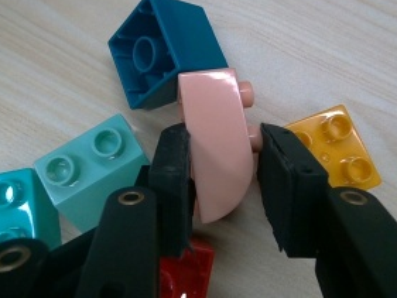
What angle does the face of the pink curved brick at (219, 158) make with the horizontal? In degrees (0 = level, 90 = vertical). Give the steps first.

Normal (right, down, forward): (0.06, -0.02, -1.00)
Up: (0.03, -0.15, -0.99)
Result: 8°.

